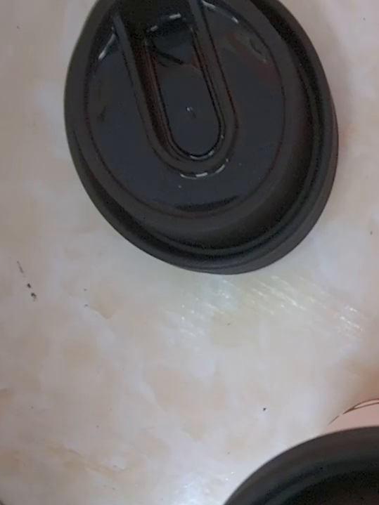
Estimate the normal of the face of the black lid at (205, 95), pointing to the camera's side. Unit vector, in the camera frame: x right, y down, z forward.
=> (-0.37, -0.08, -0.93)
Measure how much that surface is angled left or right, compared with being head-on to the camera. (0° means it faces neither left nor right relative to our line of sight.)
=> left by 19 degrees
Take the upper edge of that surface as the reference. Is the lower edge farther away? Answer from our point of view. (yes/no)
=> no
